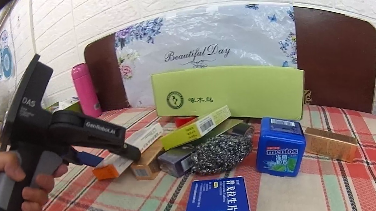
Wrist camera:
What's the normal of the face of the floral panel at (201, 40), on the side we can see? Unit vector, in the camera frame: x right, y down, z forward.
x=-0.37, y=0.30, z=-0.88
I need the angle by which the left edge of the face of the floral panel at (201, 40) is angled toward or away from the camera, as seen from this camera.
18° away
